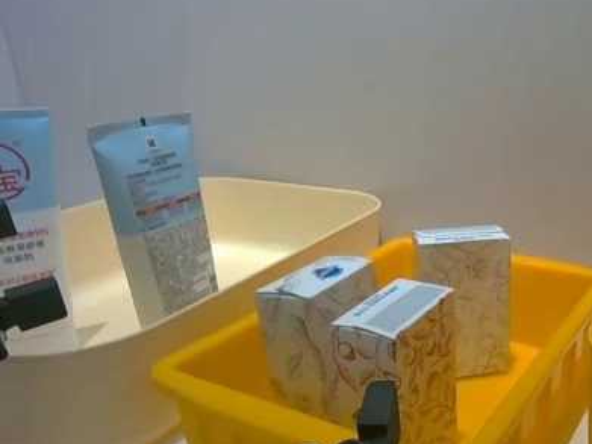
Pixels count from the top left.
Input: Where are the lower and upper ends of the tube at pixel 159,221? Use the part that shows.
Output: 180,320 and 138,115
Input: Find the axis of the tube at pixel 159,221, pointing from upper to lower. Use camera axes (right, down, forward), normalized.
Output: [0.13, 0.98, 0.11]
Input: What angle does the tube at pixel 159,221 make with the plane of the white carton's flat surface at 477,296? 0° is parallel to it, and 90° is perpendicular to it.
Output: 7°
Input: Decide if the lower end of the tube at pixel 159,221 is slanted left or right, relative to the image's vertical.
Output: Right
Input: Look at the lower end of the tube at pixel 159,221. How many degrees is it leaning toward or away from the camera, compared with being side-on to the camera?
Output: Away from the camera by 5°
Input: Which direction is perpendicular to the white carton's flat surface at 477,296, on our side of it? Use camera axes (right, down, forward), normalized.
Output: [-0.03, 0.25, -0.97]
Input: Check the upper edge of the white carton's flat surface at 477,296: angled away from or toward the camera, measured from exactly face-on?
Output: Toward the camera
